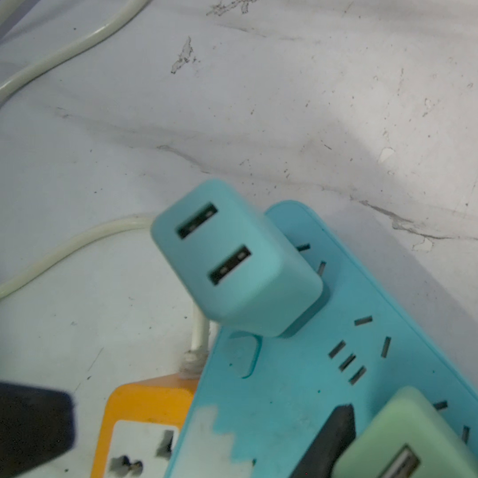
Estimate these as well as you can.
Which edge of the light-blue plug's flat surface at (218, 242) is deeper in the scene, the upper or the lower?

the upper edge

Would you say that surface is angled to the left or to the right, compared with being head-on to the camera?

to the left

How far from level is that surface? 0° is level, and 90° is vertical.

7 deg

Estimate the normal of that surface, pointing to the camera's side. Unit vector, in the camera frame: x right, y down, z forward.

(-0.56, -0.33, -0.76)

